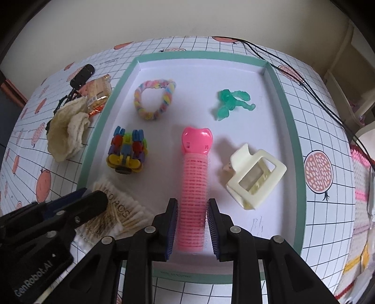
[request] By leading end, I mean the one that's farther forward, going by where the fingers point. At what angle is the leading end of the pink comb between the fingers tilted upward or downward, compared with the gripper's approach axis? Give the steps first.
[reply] Ends: upper x=198, y=127; lower x=188, y=252
Axis, lower to upper (right, down, forward): x=0.08, y=-0.94, z=0.32
Fingers: x=0.01, y=-0.17, z=0.99
Result: 61 deg up.
